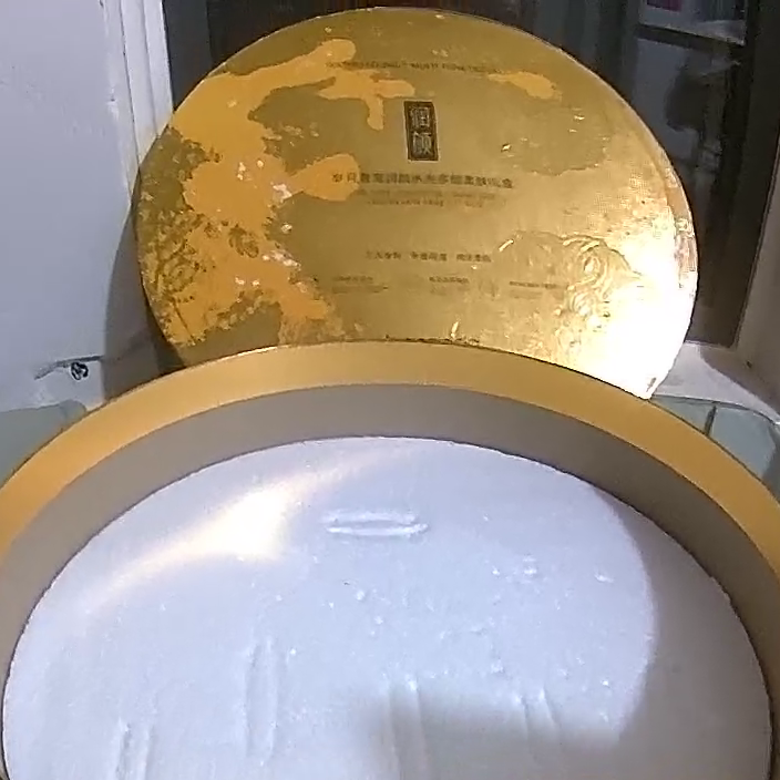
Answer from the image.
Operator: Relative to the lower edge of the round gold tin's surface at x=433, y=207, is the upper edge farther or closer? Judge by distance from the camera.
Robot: Farther
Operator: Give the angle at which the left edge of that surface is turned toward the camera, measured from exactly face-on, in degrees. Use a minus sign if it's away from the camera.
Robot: 6
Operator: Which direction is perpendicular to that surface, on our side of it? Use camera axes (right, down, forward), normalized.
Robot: x=0.05, y=-0.19, z=-0.98
